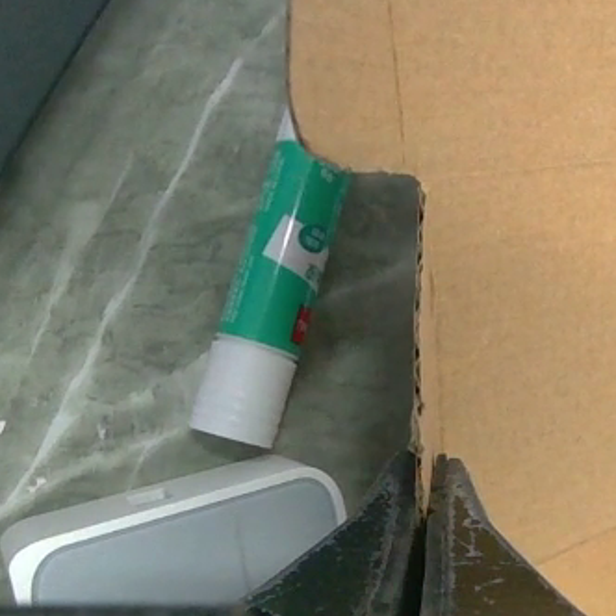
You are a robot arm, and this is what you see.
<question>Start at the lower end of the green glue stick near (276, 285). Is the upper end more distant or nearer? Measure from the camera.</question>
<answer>more distant</answer>
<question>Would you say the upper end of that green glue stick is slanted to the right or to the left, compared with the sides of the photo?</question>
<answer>right</answer>
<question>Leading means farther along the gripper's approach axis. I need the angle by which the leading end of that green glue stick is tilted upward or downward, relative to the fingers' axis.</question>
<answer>up by 33 degrees</answer>
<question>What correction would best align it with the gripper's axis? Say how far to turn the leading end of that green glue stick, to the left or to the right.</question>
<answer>turn it left by 17 degrees</answer>
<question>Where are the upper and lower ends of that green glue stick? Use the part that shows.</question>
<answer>(324, 127) and (229, 441)</answer>
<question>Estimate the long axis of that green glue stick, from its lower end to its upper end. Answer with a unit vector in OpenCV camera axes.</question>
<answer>(0.28, -0.95, 0.13)</answer>
